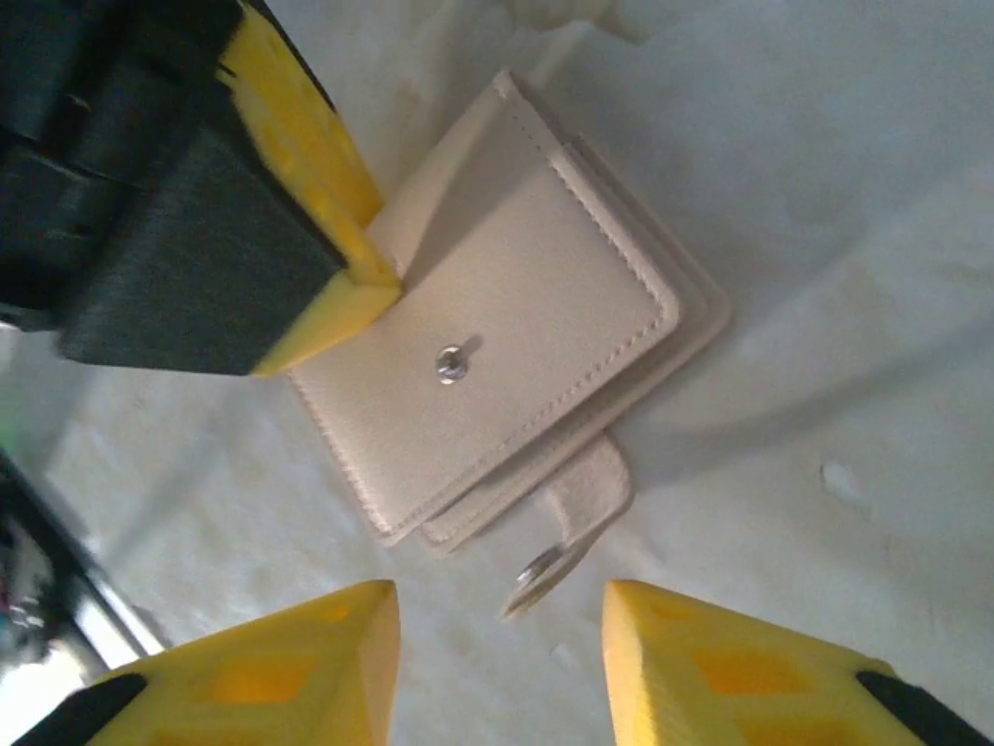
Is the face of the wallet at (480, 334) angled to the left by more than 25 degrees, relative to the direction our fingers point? yes
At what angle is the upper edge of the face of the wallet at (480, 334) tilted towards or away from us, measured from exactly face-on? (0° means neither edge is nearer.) 0 degrees
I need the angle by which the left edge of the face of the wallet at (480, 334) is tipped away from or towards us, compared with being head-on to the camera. 34 degrees away
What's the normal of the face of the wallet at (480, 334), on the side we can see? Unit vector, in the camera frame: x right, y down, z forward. (-0.54, 0.05, -0.84)
